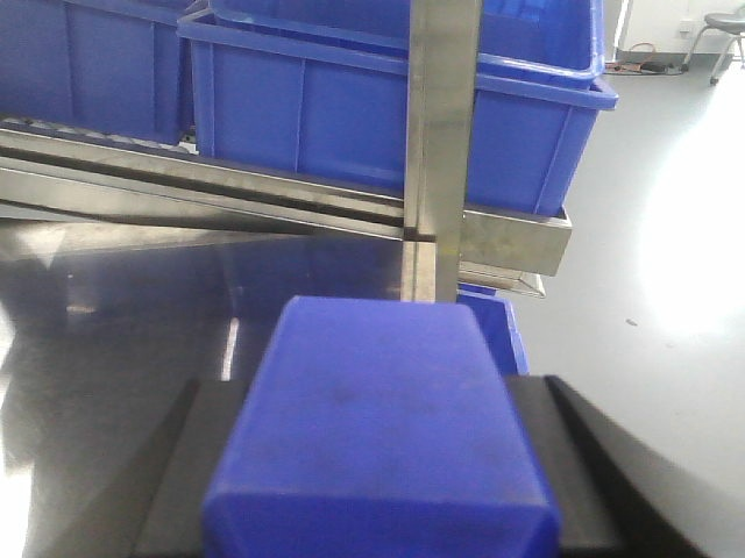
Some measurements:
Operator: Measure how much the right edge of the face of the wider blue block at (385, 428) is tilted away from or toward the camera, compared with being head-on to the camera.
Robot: 1 degree away.
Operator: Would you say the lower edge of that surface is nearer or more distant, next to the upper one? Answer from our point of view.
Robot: Nearer.
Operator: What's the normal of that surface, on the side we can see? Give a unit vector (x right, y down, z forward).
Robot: x=0.00, y=-0.91, z=-0.41
